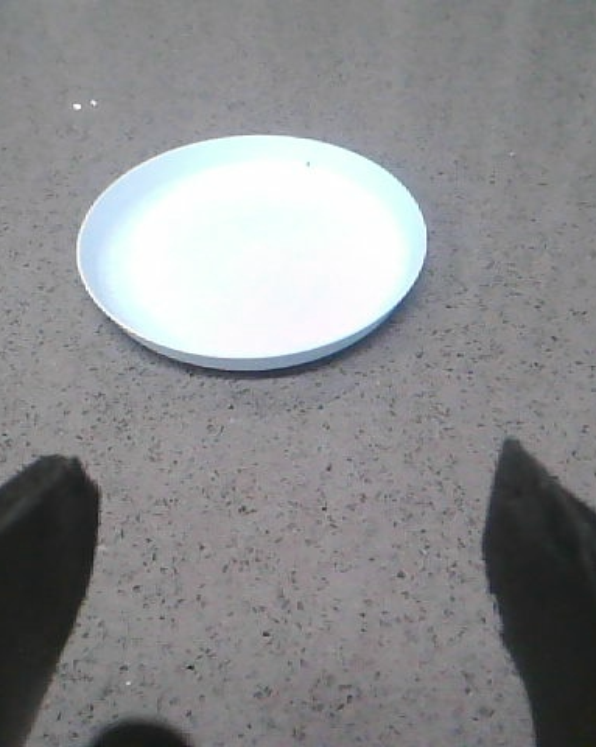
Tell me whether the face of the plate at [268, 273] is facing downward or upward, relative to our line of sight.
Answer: Upward.
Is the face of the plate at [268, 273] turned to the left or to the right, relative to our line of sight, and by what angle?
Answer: To the left by 3°.
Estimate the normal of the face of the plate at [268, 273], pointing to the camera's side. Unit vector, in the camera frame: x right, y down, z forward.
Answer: [-0.01, -0.65, -0.76]
